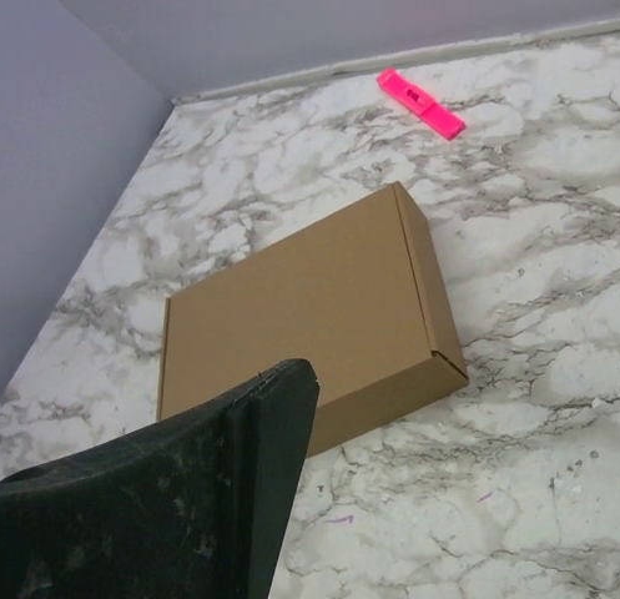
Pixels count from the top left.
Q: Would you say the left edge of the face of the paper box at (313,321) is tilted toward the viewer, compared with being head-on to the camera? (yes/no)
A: no
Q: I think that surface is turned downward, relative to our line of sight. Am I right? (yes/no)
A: no
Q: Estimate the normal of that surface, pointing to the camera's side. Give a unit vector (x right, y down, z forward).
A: (-0.59, -0.45, -0.67)
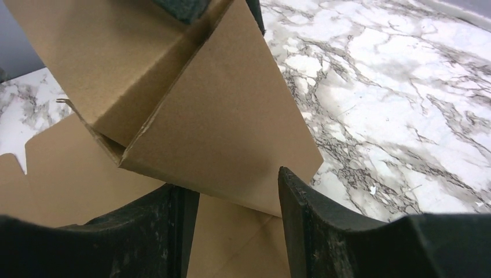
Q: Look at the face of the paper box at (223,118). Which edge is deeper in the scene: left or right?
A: right
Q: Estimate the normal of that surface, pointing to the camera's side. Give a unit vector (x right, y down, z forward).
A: (0.75, 0.38, -0.54)
